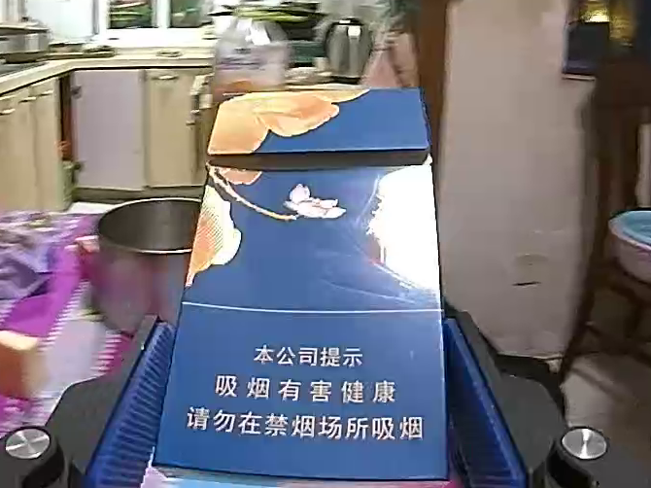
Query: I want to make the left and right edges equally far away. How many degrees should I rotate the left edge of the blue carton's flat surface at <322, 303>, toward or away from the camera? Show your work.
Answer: Normal (right, down, forward): x=-0.05, y=-0.53, z=-0.85
Result: Turn it 3 degrees toward the camera.
